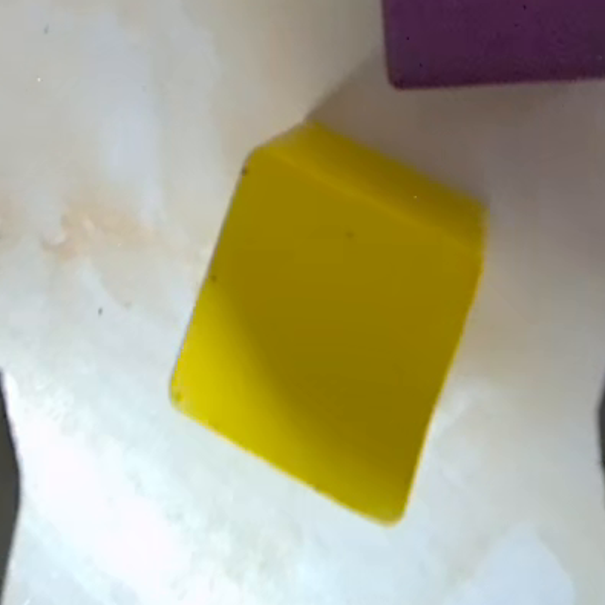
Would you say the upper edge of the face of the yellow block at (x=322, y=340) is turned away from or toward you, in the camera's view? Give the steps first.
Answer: Normal (right, down, forward): [-0.21, 0.25, -0.94]
Result: Toward.
